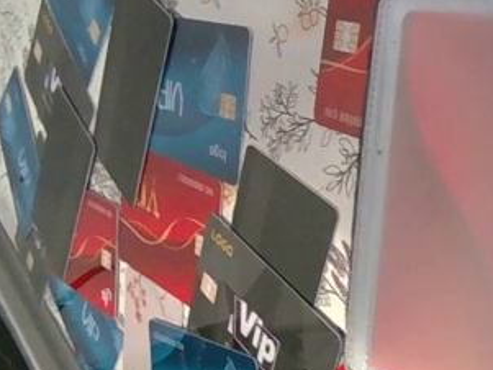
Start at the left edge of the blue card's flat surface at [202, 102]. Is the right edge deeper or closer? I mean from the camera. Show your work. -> Normal (right, down, forward): (-0.86, 0.02, -0.51)
Result: closer
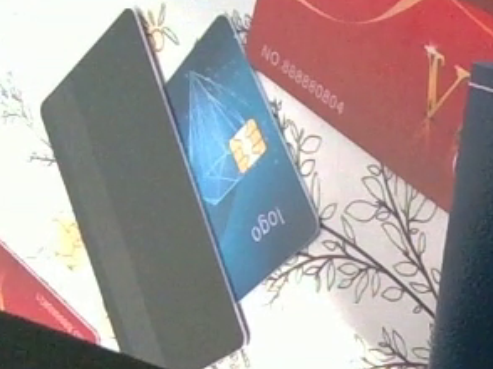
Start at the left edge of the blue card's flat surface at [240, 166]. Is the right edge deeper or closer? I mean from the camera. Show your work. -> Normal (right, down, forward): (-0.84, 0.02, -0.55)
Result: closer
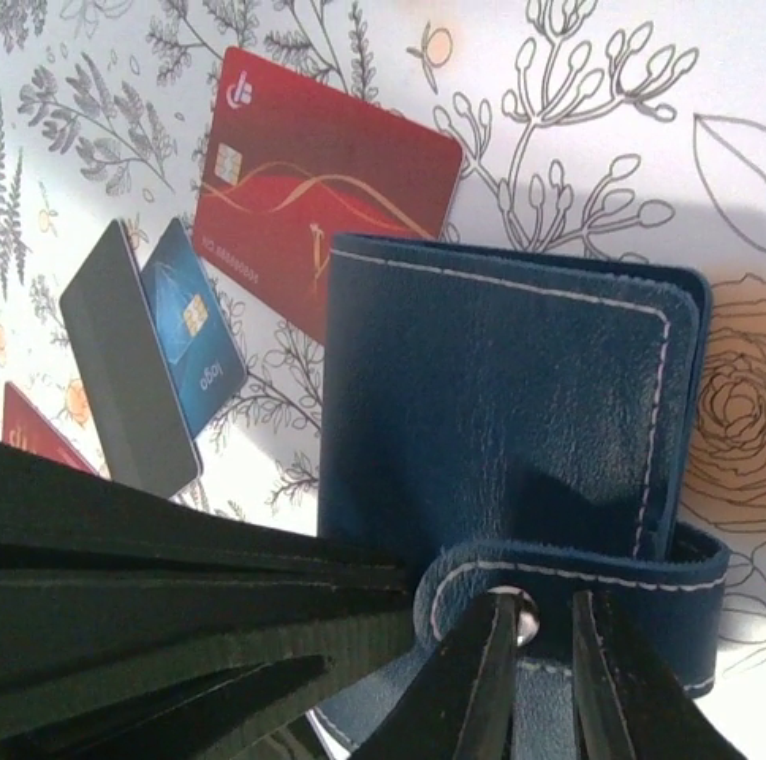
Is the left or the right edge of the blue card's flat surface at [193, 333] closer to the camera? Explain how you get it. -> Normal (right, down, forward): (-0.74, 0.09, -0.67)
Result: the right edge
